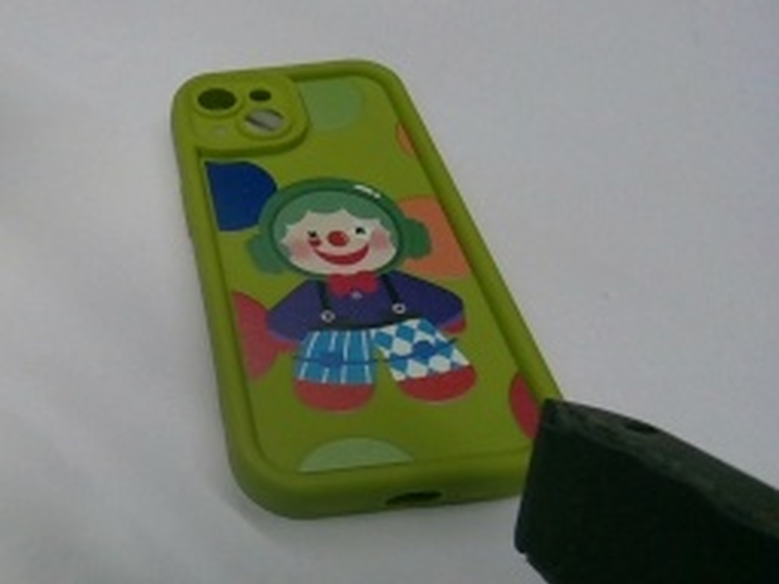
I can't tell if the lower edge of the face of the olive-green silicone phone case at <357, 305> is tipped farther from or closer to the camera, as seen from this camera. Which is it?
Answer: closer to the camera
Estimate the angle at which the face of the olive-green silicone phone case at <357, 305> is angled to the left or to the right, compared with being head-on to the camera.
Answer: 15° to the right
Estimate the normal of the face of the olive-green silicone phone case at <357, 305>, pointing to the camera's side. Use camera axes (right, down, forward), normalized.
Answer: (0.23, -0.63, -0.75)
